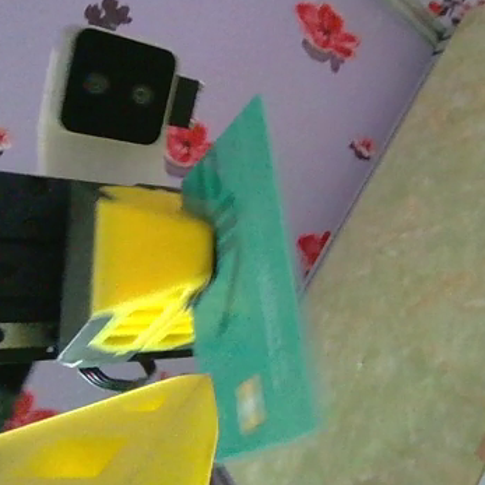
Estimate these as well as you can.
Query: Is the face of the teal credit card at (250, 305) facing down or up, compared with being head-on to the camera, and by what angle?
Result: 3 deg up
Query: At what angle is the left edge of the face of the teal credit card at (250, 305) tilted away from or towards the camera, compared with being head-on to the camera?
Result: 60 deg away
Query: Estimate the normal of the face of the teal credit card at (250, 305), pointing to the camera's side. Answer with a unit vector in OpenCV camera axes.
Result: (-0.87, -0.09, -0.49)
